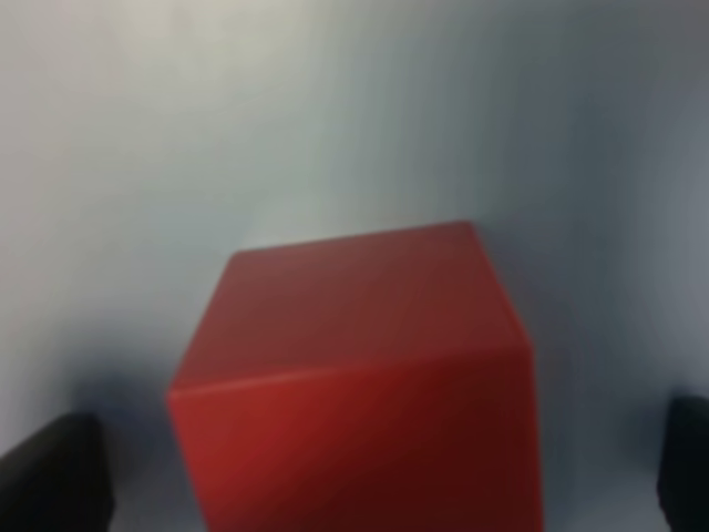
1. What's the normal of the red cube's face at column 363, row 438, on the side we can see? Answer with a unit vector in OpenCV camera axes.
[0.05, 0.37, -0.93]
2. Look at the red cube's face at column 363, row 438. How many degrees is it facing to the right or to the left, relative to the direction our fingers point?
to the right by 1°
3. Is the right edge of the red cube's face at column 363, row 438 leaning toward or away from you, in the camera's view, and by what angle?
away from me by 4°
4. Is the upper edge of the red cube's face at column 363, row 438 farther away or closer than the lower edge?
closer
